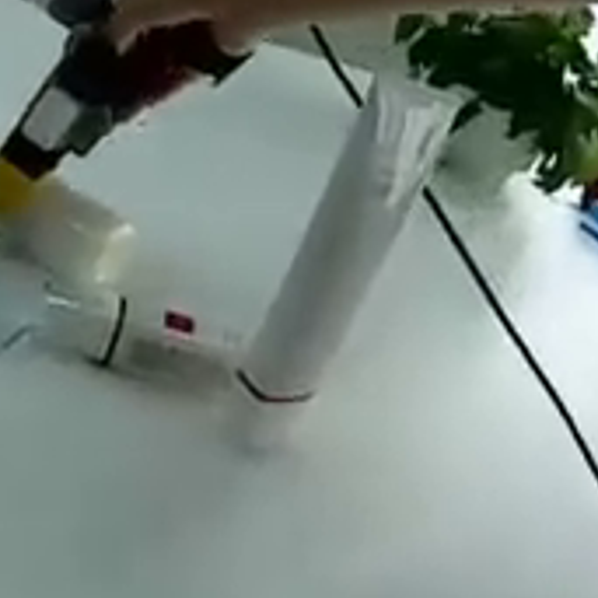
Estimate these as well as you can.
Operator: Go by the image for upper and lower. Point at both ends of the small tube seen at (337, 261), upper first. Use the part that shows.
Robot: (417, 77) and (249, 442)
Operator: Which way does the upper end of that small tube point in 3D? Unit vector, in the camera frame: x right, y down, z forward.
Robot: [0.39, -0.83, -0.40]
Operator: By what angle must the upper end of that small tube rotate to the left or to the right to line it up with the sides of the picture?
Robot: turn it 25° left
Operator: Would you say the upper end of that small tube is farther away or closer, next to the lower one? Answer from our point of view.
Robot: closer
